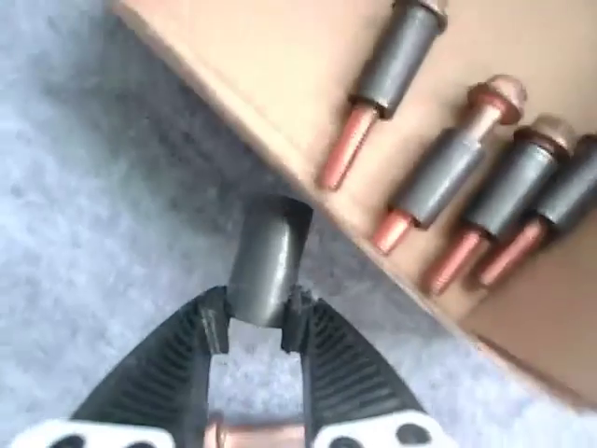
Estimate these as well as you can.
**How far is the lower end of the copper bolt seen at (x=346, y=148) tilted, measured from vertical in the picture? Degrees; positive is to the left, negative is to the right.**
28

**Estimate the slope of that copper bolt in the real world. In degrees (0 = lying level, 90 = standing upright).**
2°.

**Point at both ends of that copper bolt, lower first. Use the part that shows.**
(x=324, y=189) and (x=369, y=104)

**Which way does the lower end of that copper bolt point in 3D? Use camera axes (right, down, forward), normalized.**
(-0.47, 0.88, 0.00)

